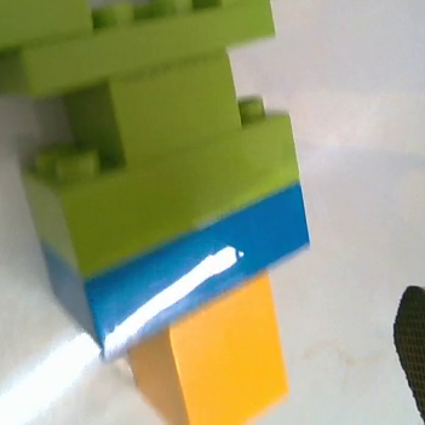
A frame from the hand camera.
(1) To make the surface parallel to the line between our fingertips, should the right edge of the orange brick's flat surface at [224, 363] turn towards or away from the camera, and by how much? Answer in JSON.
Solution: {"turn": "towards", "degrees": 29}
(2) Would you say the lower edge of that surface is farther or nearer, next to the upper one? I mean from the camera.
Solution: Farther.
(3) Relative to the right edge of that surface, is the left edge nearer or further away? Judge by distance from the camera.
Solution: Nearer.
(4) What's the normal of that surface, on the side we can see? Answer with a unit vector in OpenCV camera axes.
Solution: x=0.58, y=0.19, z=-0.79
